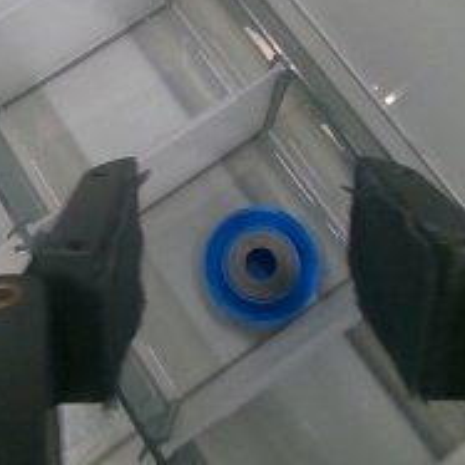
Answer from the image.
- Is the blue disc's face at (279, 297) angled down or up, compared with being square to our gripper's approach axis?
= Up
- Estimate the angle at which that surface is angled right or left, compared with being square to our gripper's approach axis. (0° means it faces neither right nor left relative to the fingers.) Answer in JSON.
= {"direction": "left", "degrees": 2}
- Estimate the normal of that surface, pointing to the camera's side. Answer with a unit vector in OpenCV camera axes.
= (0.04, -0.07, -1.00)
